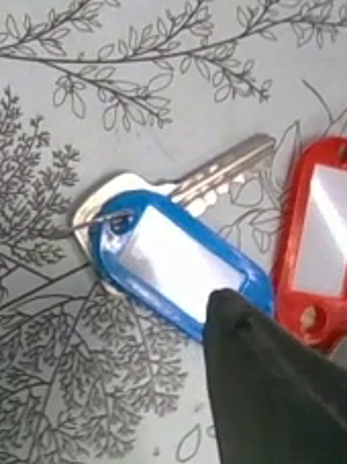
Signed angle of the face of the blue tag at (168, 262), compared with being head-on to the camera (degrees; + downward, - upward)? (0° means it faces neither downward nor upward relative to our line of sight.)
0
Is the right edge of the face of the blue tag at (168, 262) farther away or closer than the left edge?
Farther away.
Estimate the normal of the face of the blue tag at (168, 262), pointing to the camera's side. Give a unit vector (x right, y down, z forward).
(0.46, -0.04, -0.89)
